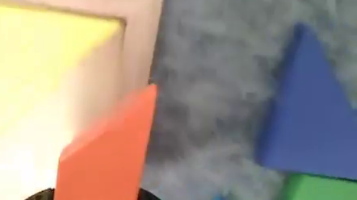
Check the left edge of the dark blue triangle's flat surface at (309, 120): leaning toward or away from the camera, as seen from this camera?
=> toward the camera
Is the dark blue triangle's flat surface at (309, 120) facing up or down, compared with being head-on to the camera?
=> down
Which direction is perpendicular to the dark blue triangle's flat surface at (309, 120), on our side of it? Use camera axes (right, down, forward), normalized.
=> x=0.10, y=0.23, z=-0.97
